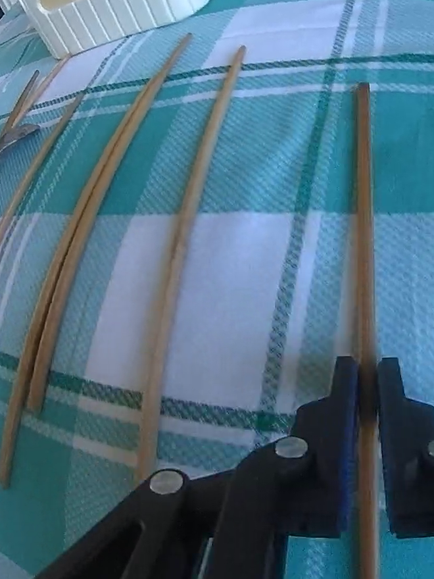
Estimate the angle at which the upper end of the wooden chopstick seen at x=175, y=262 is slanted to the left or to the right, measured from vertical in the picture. To the right by 13°
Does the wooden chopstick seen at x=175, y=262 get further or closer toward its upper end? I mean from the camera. Further
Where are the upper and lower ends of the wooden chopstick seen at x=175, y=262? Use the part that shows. x=244, y=46 and x=145, y=486
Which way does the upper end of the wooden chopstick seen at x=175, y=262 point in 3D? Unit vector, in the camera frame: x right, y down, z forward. [0.17, -0.93, 0.32]
